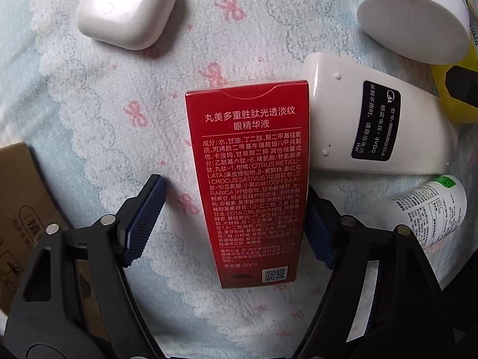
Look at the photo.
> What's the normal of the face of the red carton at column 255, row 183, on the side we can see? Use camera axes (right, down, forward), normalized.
x=-0.02, y=0.44, z=-0.90
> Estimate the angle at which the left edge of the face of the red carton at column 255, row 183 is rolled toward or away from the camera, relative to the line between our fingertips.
5° away
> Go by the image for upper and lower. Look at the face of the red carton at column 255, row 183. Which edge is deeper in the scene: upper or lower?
lower
